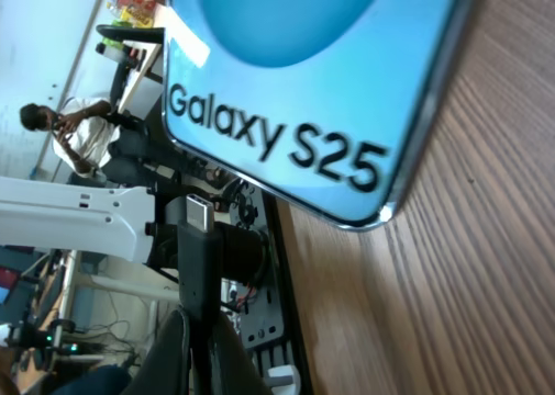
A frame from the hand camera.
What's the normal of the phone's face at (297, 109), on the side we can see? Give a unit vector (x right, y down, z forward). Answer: x=-0.63, y=0.19, z=-0.76
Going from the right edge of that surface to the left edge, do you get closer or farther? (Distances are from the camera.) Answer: farther
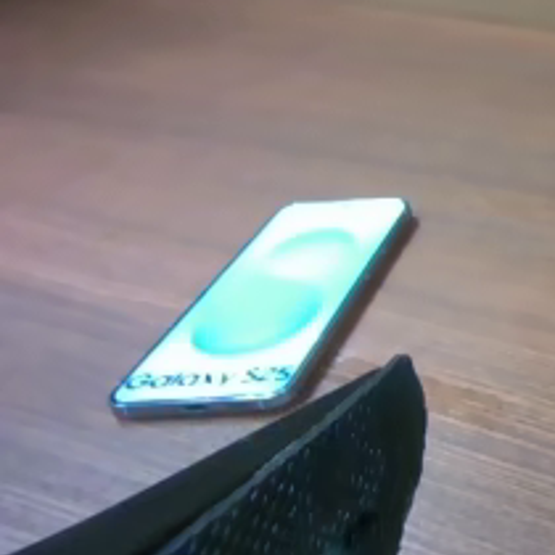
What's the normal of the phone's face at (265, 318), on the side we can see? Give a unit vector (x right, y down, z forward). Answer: x=-0.28, y=-0.81, z=-0.51
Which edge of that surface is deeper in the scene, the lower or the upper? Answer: the upper edge
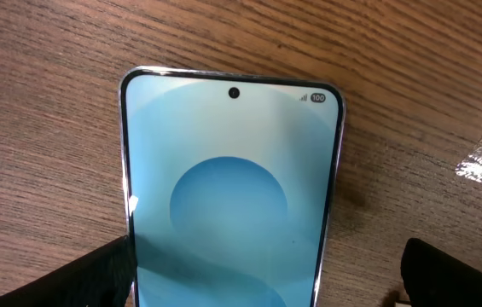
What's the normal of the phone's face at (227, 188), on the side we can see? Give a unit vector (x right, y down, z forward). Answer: x=-0.04, y=0.25, z=-0.97
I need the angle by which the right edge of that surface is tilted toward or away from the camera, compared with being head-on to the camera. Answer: toward the camera by 5°
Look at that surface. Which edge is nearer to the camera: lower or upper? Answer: the upper edge
